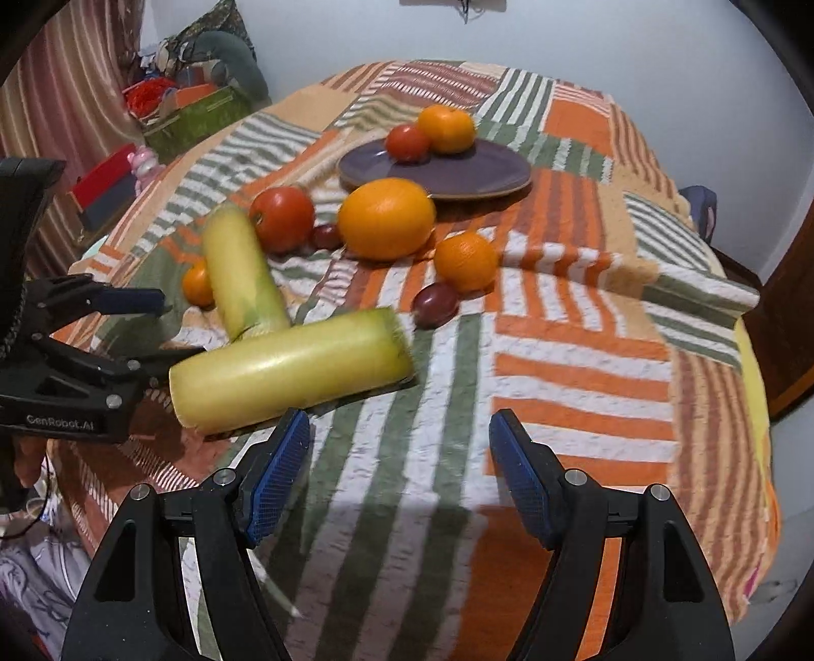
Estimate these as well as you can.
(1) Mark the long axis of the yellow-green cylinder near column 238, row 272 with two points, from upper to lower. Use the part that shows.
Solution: column 221, row 204 and column 260, row 339
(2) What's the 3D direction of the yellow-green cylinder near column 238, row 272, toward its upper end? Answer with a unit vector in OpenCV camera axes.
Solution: [-0.50, -0.79, 0.35]
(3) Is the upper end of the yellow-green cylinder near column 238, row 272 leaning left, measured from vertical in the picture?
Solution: yep
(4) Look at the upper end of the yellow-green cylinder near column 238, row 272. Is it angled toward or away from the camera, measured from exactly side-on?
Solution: away from the camera
